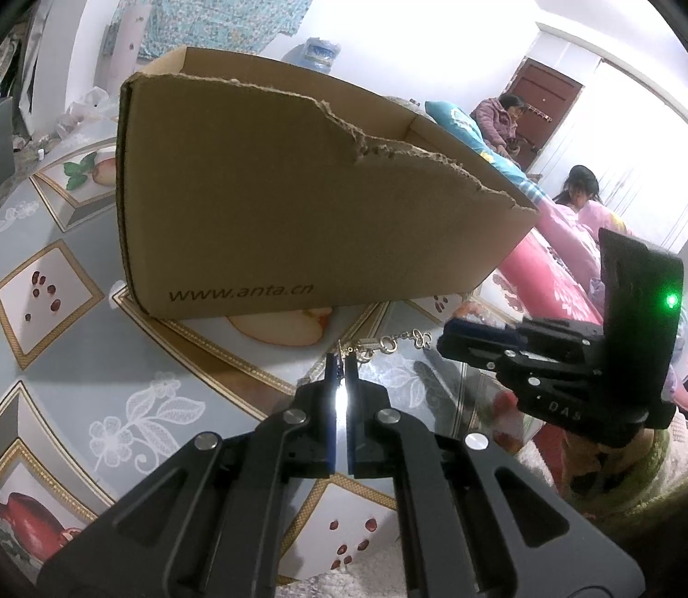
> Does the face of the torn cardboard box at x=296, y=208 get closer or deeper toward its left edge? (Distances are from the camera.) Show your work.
Normal (right, down, forward): x=0.38, y=0.80, z=-0.47
Result: Closer.
